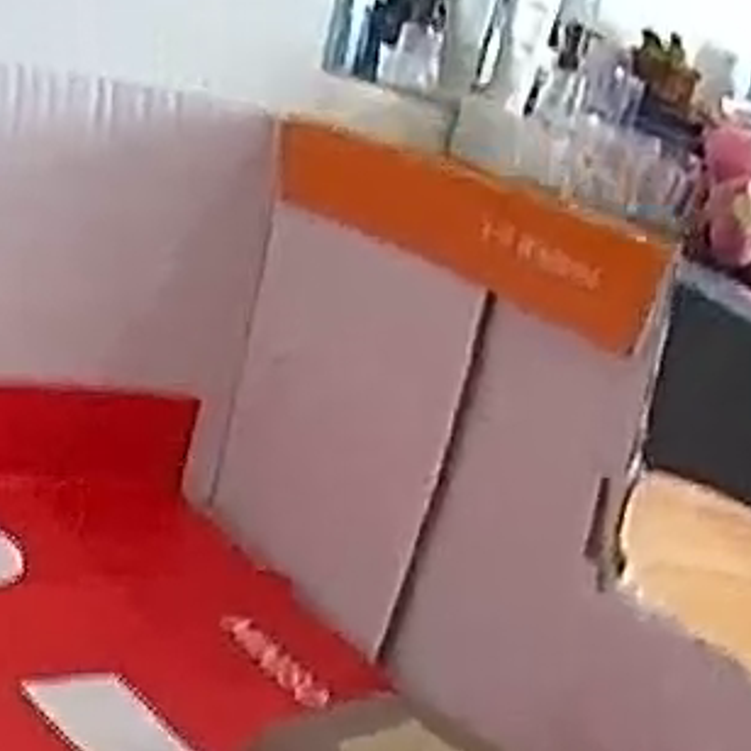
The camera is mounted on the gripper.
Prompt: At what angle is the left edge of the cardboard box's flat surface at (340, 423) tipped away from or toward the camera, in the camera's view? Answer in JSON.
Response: {"direction": "away", "degrees": 50}

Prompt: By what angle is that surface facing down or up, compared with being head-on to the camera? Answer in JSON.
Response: {"direction": "up", "degrees": 8}

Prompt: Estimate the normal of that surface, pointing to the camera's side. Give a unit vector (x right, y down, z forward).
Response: [-0.75, -0.11, -0.65]

